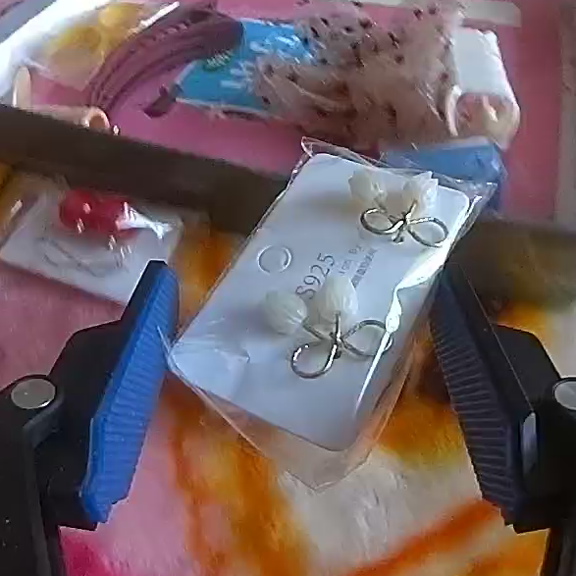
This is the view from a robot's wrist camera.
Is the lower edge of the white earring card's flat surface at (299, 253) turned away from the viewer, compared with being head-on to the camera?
No.
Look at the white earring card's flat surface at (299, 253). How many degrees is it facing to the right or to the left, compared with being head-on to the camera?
Left by 10 degrees.
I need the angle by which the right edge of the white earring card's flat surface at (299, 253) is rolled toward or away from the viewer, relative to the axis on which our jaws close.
Toward by 8 degrees.
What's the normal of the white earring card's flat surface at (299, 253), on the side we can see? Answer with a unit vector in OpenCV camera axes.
(-0.15, -0.56, -0.81)
